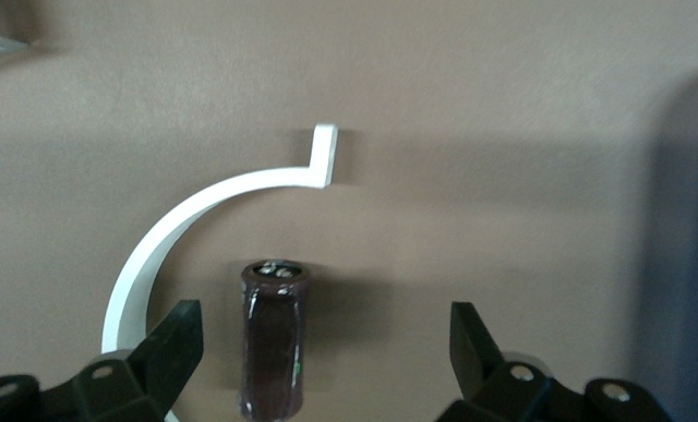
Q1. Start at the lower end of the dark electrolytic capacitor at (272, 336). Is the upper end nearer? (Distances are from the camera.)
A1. Yep

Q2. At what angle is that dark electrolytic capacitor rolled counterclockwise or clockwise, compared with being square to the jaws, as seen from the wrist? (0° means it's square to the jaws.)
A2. CW by 3°

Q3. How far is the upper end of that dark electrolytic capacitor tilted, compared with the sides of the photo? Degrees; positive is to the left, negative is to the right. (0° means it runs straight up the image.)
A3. -1

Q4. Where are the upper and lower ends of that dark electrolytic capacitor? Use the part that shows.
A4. (273, 261) and (270, 421)

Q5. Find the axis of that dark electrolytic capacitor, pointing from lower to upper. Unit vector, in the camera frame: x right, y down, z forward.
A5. [0.03, -0.99, -0.16]

